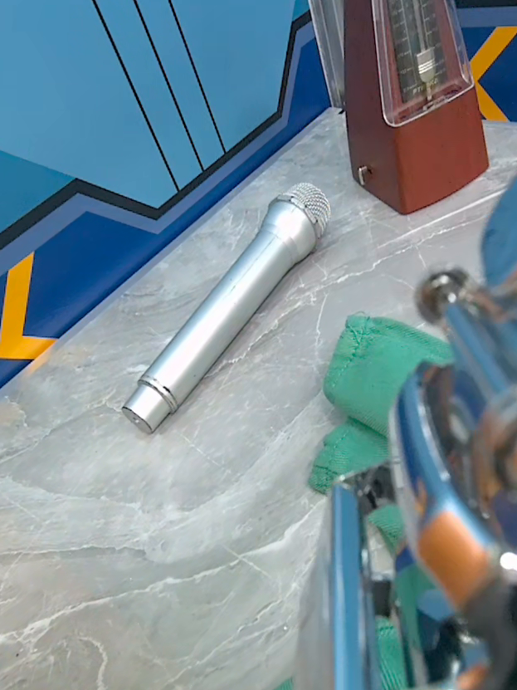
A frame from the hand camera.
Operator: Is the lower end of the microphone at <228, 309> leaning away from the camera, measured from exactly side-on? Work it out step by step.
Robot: Ends: lower <135, 424>; upper <321, 192>
Axis, upper to lower (right, down, forward): (-0.56, 0.70, -0.45)
Result: no
